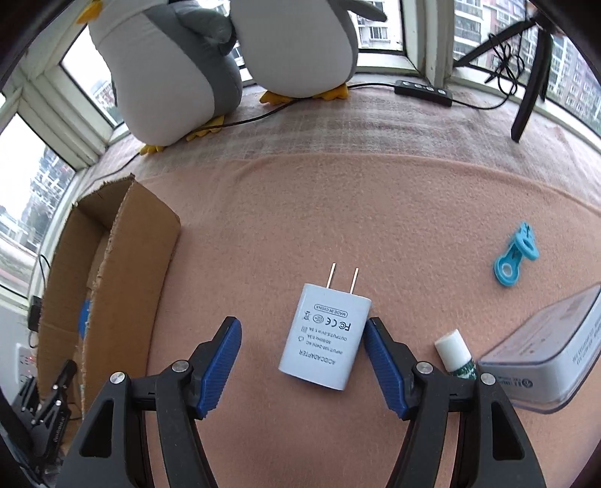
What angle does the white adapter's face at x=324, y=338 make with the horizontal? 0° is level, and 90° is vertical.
4°.

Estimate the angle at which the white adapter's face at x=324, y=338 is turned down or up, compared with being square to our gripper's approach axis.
Up by 33°.

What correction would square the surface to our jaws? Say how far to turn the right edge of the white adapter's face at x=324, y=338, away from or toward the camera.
Turn it away from the camera by 11°.

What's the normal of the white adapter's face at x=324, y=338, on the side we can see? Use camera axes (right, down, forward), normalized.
(-0.20, -0.38, -0.90)

